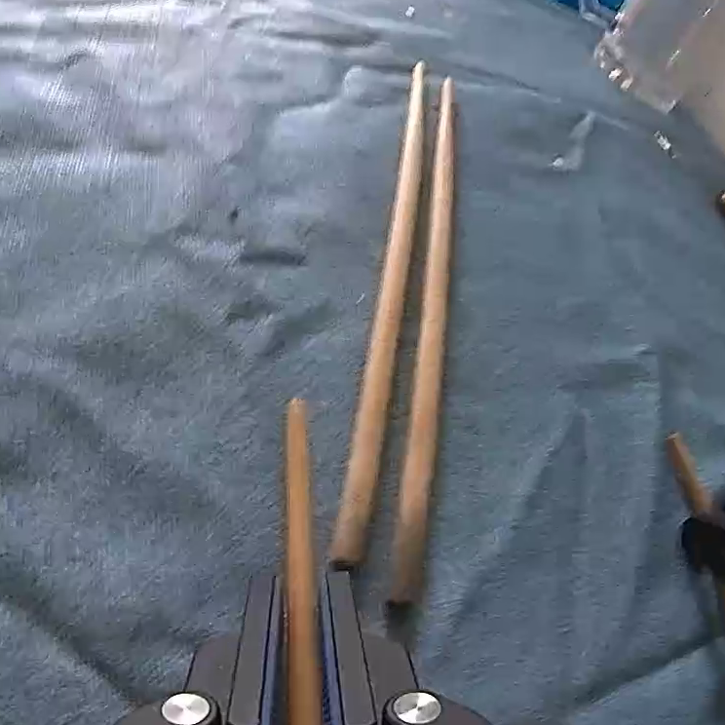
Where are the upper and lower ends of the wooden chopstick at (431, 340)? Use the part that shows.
(446, 78) and (400, 604)
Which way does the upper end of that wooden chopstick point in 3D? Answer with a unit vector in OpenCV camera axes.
(0.14, -0.80, 0.58)
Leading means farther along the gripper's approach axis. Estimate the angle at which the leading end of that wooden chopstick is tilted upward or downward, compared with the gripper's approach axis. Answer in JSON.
{"direction": "up", "degrees": 47}
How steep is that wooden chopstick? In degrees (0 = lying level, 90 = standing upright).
0 degrees
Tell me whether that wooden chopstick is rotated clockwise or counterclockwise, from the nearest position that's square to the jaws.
CW
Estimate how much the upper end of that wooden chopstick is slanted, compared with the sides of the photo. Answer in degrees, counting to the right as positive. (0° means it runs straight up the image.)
5
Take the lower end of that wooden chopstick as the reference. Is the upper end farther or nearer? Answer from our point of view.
Farther
